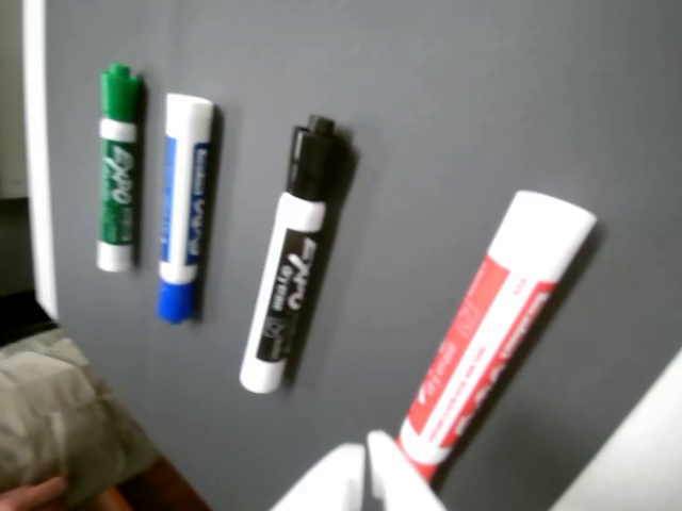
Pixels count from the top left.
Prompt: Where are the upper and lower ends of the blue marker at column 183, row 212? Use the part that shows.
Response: column 193, row 96 and column 173, row 323

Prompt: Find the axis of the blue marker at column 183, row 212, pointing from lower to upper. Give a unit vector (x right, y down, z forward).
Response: [0.25, -0.89, -0.38]

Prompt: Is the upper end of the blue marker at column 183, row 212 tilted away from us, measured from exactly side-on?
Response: No

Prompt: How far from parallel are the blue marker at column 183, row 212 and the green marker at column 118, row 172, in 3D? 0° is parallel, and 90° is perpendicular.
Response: 1°

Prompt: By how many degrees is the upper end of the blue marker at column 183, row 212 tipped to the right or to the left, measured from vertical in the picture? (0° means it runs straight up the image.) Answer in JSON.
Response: {"direction": "right", "degrees": 5}

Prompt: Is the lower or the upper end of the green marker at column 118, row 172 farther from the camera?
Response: The lower end

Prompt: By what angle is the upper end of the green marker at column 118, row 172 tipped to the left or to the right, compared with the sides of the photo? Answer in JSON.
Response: {"direction": "right", "degrees": 1}

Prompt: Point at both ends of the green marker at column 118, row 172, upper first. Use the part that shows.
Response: column 121, row 64 and column 116, row 270

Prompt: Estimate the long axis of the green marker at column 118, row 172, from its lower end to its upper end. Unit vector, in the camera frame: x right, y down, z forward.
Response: [0.26, -0.89, -0.38]

